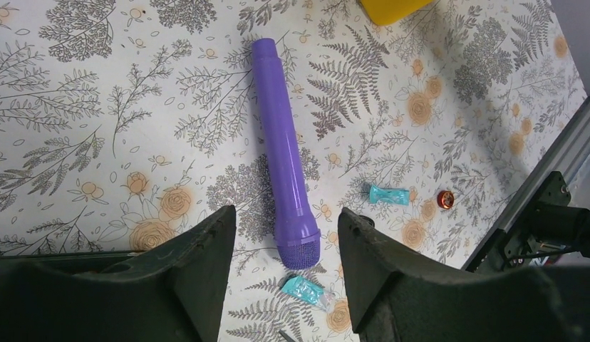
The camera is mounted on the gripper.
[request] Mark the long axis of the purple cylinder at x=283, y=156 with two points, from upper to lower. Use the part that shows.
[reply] x=263, y=38 and x=303, y=268
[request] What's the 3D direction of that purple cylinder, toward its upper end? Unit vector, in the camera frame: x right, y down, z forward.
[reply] x=-0.17, y=-0.99, z=-0.01
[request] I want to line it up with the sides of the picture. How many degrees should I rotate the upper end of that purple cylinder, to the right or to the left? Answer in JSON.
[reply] {"turn": "right", "degrees": 10}
